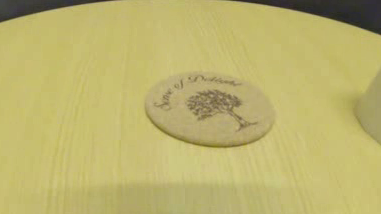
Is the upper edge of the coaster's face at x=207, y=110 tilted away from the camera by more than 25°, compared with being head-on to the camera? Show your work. Normal (right, down, forward): (0.06, -0.77, -0.64)
Result: yes
